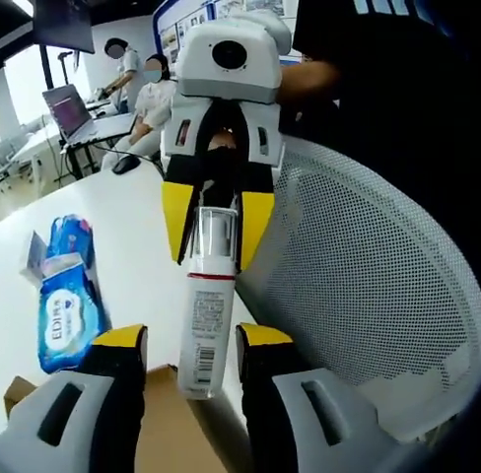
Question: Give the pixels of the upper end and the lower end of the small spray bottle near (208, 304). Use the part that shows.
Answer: (215, 207) and (198, 399)

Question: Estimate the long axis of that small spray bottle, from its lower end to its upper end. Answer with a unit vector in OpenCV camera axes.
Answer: (0.04, -0.98, 0.21)

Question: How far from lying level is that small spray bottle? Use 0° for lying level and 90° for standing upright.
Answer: 31°

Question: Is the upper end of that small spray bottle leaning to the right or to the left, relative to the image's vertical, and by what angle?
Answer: Right by 5°

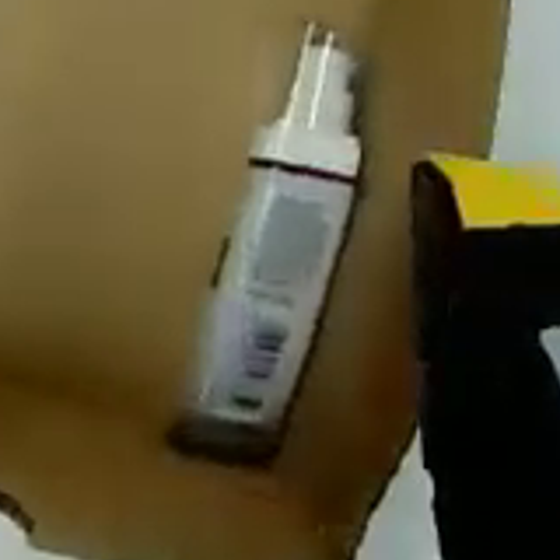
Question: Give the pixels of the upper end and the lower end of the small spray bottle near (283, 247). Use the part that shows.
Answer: (337, 29) and (213, 457)

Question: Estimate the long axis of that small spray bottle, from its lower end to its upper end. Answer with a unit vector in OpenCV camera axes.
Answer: (0.25, -0.97, -0.05)

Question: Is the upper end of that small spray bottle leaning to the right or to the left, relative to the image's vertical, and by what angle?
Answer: Right by 16°

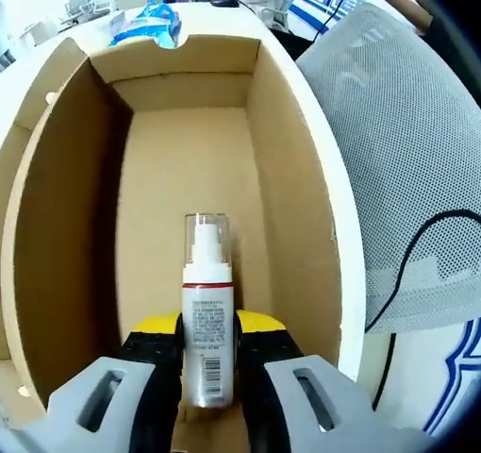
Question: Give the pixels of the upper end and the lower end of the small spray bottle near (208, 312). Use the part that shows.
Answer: (208, 214) and (208, 407)

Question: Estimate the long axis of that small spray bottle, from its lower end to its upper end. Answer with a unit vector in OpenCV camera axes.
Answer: (-0.06, -0.94, 0.35)

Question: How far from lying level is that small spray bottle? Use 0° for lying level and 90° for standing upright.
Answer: 8°

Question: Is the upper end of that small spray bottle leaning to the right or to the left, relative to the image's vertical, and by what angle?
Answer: 0°

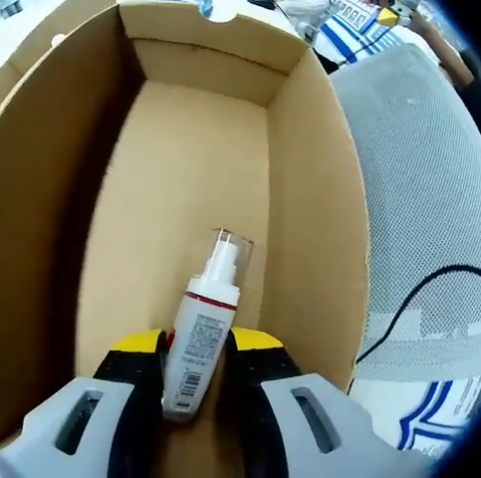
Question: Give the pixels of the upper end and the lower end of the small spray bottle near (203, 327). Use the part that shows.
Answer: (233, 232) and (169, 419)

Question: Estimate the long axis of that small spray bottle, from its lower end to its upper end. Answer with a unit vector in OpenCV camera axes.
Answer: (0.24, -0.89, 0.38)

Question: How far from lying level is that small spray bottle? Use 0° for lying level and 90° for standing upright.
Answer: 6°

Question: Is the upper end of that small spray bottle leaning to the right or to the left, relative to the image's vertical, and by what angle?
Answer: Right by 19°

